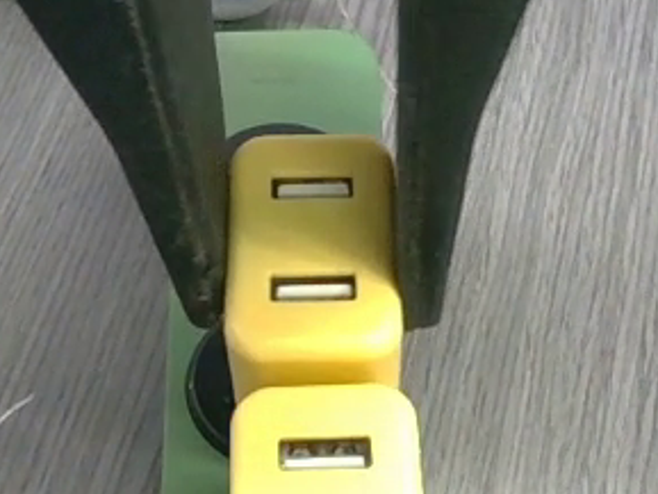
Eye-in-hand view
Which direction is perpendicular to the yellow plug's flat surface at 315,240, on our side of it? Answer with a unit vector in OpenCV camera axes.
[0.01, -0.55, -0.83]
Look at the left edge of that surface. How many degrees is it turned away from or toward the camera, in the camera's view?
0°
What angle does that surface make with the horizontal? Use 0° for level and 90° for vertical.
3°
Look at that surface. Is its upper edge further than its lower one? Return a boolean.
True
